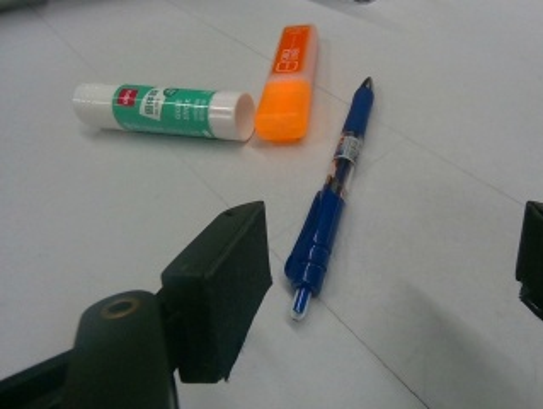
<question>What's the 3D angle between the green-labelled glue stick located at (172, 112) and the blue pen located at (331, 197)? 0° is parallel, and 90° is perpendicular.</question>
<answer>87 deg</answer>
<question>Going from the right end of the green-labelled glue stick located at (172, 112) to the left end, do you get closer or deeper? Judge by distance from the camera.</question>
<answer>deeper</answer>
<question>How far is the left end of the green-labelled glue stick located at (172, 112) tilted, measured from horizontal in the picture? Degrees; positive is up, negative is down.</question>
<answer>5</answer>
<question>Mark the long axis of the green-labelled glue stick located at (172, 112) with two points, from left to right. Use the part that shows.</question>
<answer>(72, 104) and (253, 119)</answer>
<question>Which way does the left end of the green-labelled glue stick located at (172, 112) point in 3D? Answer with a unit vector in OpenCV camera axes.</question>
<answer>[-0.93, -0.11, 0.36]</answer>
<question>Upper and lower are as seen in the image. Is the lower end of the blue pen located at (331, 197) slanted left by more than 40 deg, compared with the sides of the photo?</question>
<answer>no</answer>
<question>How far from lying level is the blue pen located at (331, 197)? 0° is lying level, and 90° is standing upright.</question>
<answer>0 deg</answer>
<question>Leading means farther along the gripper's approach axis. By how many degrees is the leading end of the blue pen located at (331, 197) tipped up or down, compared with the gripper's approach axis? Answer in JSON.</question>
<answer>{"direction": "up", "degrees": 35}</answer>
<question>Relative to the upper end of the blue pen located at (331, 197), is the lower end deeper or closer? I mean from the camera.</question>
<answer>closer</answer>
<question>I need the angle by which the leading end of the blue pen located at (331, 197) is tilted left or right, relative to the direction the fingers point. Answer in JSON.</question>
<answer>{"direction": "right", "degrees": 15}</answer>
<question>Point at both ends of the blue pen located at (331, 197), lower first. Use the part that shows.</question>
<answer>(289, 317) and (372, 78)</answer>
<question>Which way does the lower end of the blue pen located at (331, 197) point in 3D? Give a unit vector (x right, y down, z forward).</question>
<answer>[-0.35, 0.77, -0.53]</answer>
